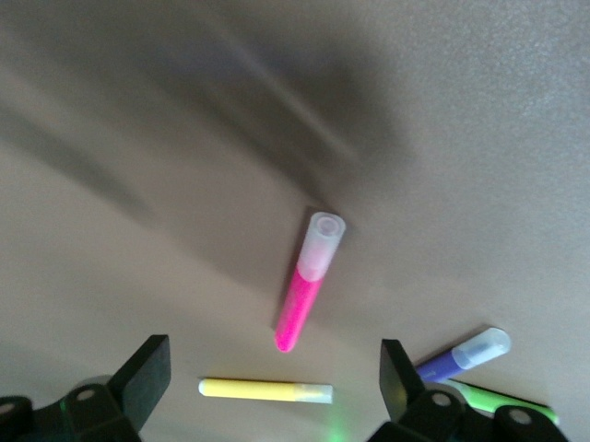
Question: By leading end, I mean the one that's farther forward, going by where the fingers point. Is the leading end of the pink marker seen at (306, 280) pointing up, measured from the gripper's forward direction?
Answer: no

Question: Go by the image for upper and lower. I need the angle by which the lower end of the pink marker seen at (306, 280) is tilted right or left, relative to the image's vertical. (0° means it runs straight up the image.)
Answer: left by 19°

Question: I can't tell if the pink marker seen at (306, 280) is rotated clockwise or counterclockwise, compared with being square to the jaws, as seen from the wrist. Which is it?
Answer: clockwise

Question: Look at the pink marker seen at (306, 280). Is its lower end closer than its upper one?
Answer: no

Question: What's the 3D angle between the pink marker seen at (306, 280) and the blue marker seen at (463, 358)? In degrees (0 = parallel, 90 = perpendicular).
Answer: 14°

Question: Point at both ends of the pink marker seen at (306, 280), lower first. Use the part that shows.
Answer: (282, 351) and (330, 213)

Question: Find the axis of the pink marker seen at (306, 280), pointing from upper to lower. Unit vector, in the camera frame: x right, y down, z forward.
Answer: (-0.17, 0.67, 0.72)

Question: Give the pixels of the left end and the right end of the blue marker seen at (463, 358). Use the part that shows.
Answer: (420, 378) and (508, 336)

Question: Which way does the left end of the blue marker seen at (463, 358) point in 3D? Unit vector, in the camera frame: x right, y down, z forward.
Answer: (-0.39, 0.61, 0.69)

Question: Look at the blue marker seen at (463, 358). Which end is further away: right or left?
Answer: the left end

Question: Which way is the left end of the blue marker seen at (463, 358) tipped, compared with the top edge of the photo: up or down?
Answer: down

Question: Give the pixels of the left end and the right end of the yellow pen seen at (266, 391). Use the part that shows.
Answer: (198, 386) and (332, 395)

